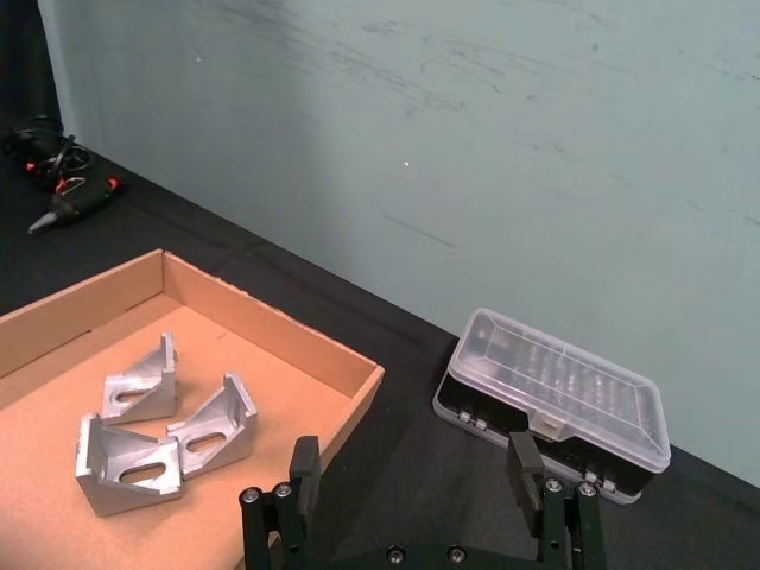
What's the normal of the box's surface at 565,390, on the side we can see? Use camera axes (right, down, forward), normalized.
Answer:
[0.24, -0.79, -0.57]
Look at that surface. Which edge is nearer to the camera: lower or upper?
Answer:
Lower
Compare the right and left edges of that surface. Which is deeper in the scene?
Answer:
Right
